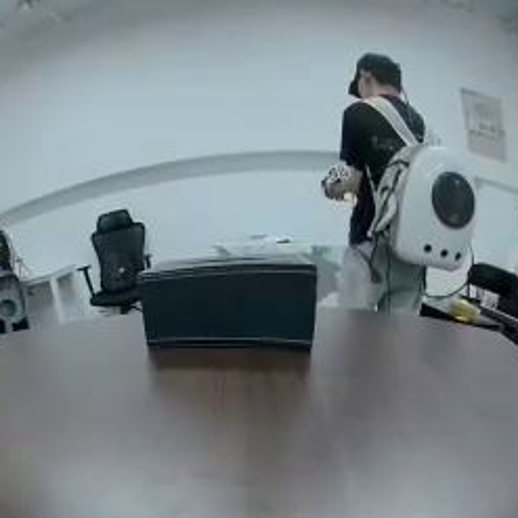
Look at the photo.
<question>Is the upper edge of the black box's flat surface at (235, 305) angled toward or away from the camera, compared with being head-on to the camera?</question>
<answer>toward the camera</answer>
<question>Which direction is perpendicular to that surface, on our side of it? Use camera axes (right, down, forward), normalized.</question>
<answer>x=-0.01, y=0.13, z=-0.99</answer>
